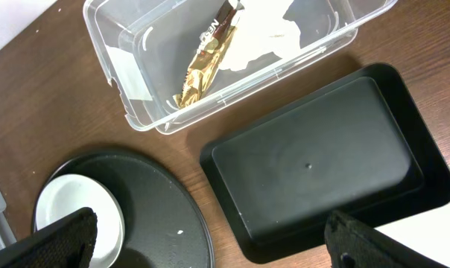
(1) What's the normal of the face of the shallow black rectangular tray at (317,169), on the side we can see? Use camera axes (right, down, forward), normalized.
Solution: x=-0.19, y=0.06, z=-0.98
